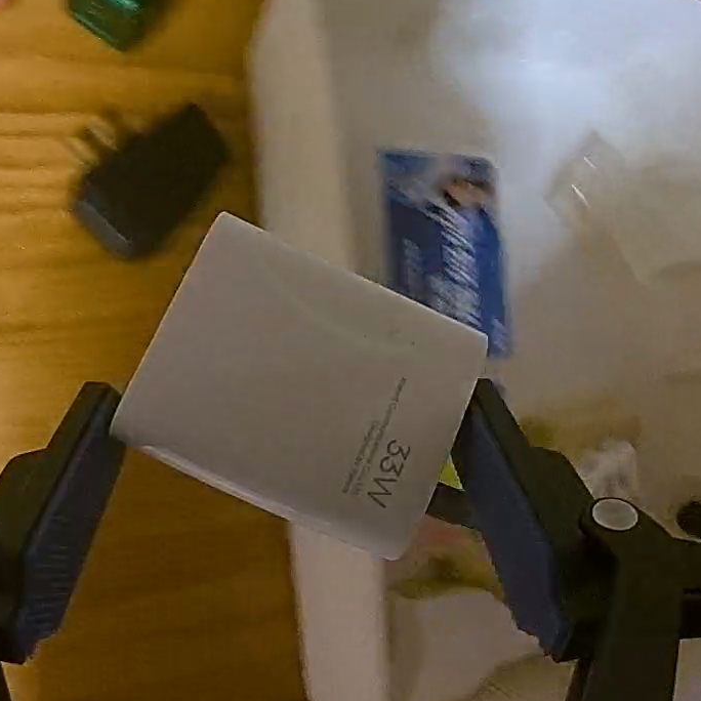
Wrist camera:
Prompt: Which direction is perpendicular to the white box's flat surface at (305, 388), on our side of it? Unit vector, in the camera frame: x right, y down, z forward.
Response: (0.23, -0.05, -0.97)

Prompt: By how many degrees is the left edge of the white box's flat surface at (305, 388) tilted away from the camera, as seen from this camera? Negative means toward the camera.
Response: -9

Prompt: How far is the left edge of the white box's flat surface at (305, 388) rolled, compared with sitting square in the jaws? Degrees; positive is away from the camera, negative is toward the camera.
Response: -6

